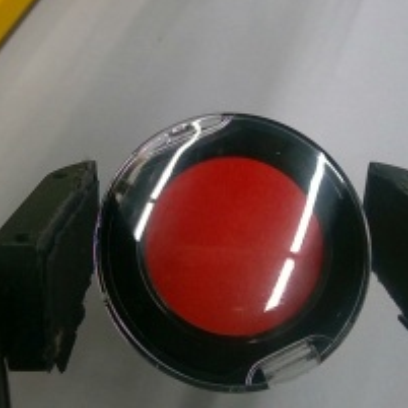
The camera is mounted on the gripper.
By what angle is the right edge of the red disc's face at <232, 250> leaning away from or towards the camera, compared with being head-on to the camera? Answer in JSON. {"direction": "away", "degrees": 4}
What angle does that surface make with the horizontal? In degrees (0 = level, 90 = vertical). 7 degrees.
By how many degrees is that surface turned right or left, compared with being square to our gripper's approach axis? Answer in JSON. {"direction": "left", "degrees": 1}
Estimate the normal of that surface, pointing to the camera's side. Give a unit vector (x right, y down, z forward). [0.01, -0.21, -0.98]
